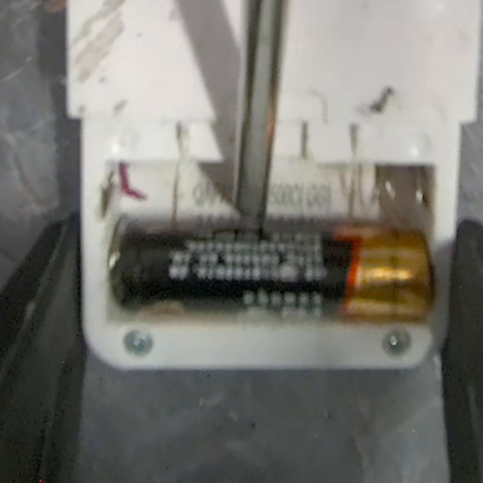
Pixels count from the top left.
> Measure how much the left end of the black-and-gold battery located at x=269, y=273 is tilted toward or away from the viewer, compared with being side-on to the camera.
3 deg toward the viewer
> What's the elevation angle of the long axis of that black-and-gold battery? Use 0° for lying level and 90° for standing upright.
2 deg
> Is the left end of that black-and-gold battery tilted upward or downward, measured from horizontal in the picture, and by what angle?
3 deg upward
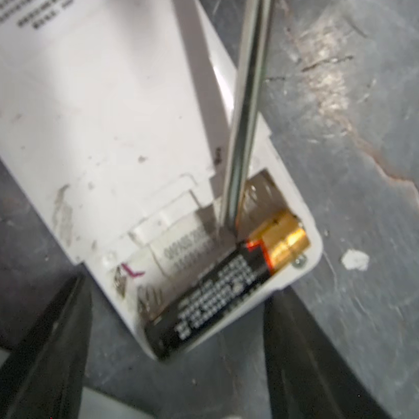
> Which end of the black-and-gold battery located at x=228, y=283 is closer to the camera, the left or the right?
the right end
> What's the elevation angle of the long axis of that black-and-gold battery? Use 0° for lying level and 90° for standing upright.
2 deg
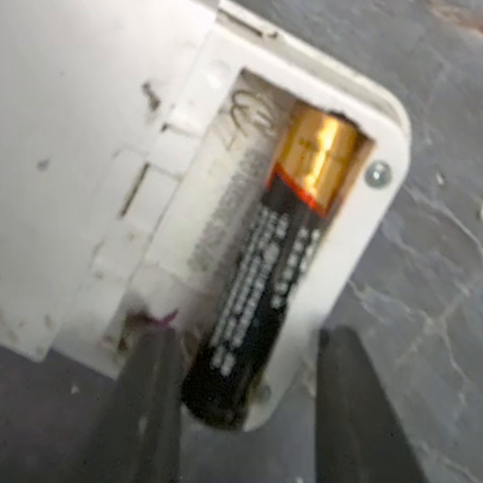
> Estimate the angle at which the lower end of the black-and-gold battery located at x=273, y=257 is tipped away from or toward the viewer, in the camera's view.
17 deg away from the viewer
